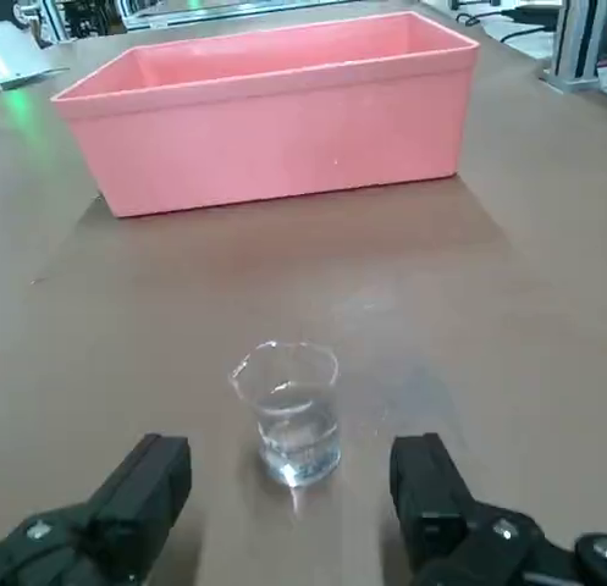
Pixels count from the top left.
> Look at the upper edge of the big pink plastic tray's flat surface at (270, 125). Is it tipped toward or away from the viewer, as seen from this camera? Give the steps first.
Normal (right, down, forward): (0.05, 0.66, -0.75)
Result: Toward.
